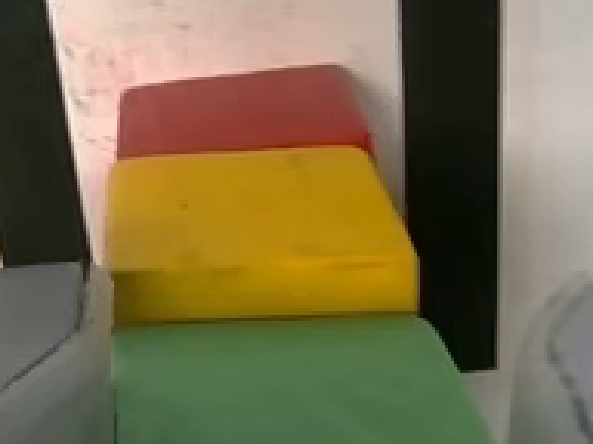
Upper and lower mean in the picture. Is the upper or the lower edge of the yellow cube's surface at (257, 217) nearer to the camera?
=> Lower.
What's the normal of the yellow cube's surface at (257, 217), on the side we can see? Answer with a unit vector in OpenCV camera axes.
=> (0.00, -0.91, -0.41)
